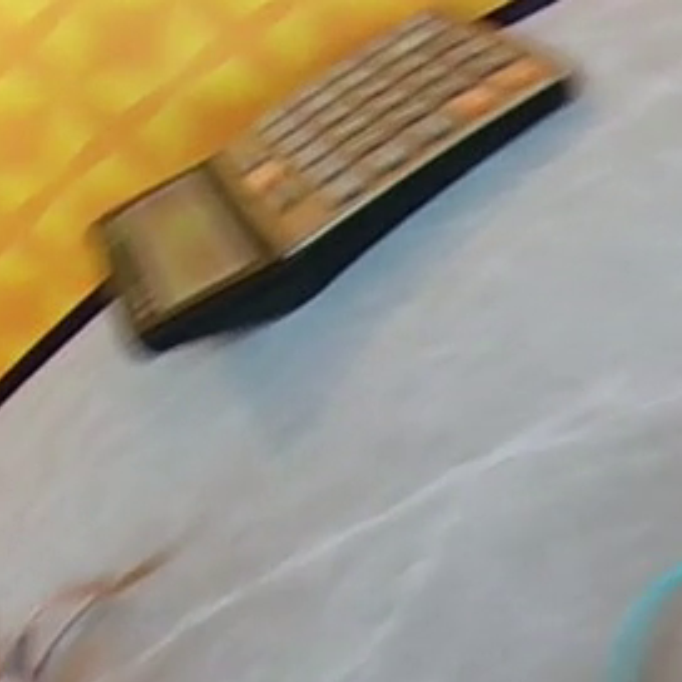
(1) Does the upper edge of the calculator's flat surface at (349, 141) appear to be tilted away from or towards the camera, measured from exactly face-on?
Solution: away
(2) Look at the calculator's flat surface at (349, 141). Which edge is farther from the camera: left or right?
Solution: left
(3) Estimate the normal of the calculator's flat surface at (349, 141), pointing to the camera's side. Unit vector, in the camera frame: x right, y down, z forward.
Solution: [-0.53, -0.64, -0.56]
